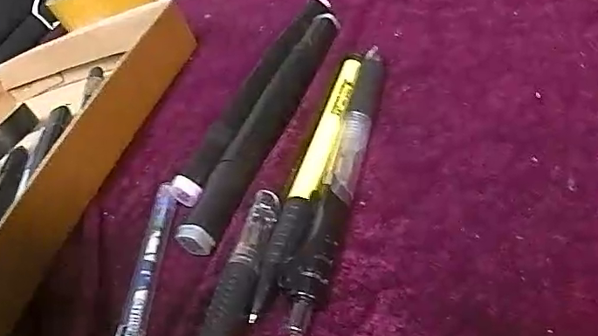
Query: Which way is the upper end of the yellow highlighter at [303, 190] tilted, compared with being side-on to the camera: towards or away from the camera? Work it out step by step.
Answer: Ends: upper [354, 56]; lower [251, 323]
Axis, lower to upper (right, down, forward): (0.29, -0.70, 0.65)
Result: Away
